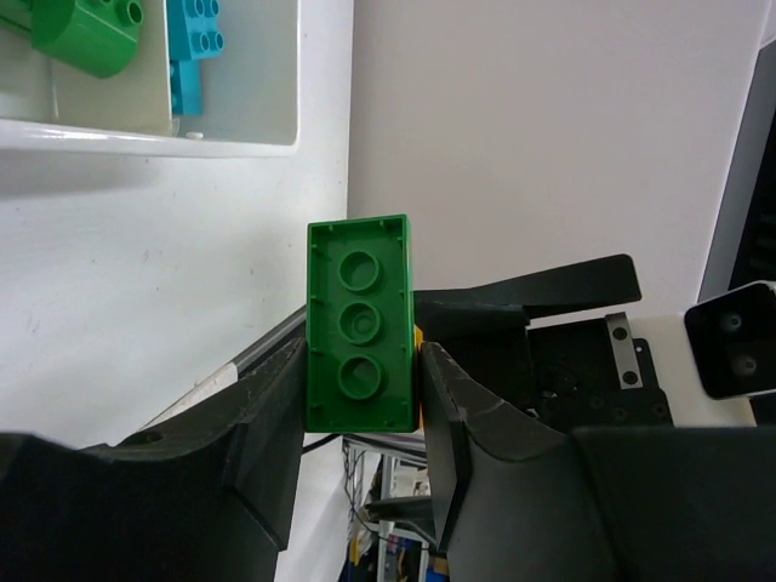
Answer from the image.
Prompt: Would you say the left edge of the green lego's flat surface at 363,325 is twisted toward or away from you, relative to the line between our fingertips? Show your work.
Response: Normal (right, down, forward): [-0.17, -0.27, -0.95]
Line between the fingertips: [1.00, -0.01, -0.01]
Result: Away.

